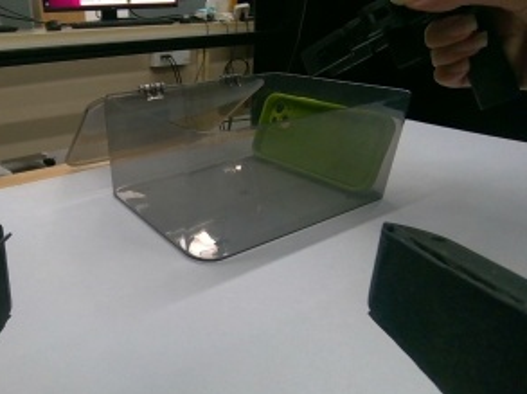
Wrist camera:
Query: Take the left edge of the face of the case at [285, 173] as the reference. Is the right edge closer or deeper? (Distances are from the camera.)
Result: Deeper
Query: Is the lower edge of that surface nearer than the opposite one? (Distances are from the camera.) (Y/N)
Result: N
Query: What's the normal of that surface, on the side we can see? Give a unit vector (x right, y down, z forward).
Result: [0.68, 0.35, -0.64]
